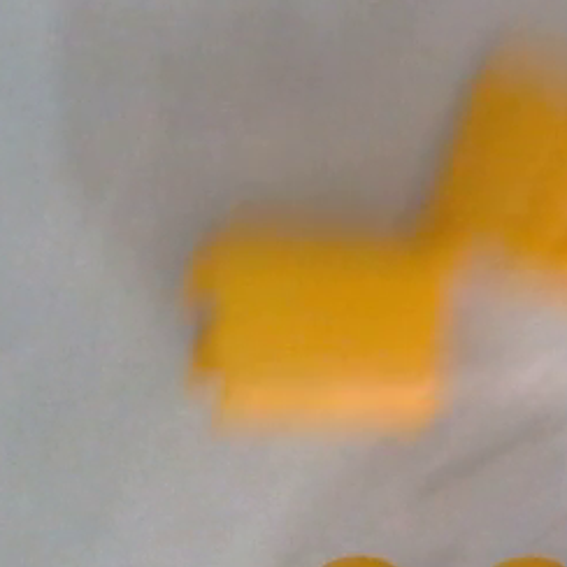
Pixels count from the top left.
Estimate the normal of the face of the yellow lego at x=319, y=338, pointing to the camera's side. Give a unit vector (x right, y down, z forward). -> (-0.03, 0.37, -0.93)
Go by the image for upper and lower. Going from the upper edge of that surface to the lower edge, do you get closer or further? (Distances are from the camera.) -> Further
